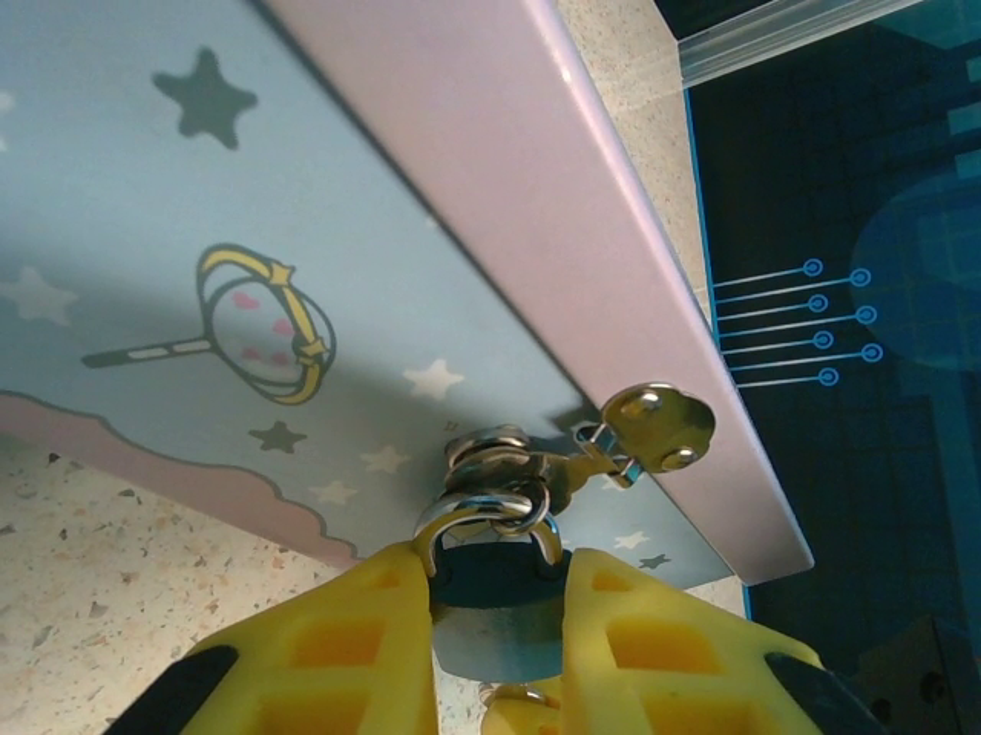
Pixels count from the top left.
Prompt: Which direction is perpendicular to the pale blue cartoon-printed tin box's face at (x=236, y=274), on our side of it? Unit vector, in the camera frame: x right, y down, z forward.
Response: x=0.06, y=0.71, z=-0.70

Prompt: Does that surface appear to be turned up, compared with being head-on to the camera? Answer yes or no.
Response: no

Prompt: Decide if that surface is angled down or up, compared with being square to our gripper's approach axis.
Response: down

